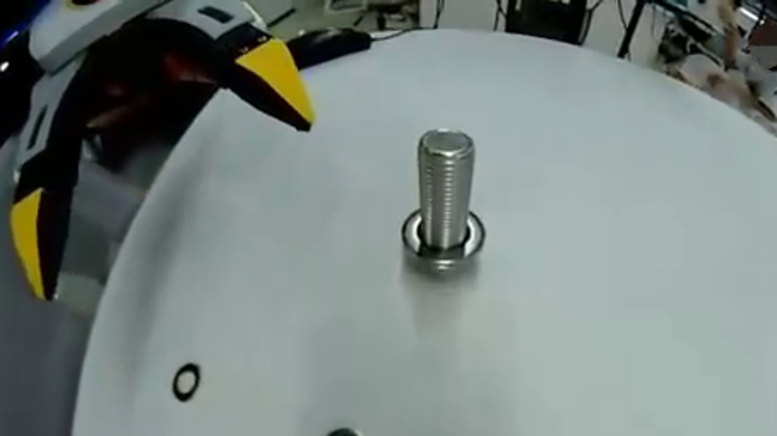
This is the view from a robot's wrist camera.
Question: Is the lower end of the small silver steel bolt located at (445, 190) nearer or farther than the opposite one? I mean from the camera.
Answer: Farther.

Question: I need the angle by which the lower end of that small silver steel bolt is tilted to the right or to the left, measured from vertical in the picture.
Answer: 0 degrees.

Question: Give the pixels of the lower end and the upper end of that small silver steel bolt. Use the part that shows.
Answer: (445, 250) and (444, 130)

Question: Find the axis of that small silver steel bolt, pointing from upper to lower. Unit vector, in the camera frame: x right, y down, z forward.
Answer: [0.13, 0.73, 0.67]

